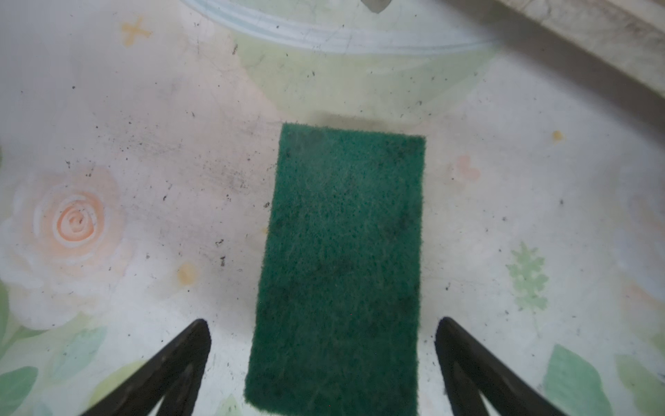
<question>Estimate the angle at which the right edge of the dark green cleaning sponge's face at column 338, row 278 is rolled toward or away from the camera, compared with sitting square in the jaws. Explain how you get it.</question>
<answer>Normal (right, down, forward): (0.00, -0.15, -0.99)
Line between the fingertips: (1.00, 0.00, 0.05)
Result: toward the camera by 3 degrees</answer>
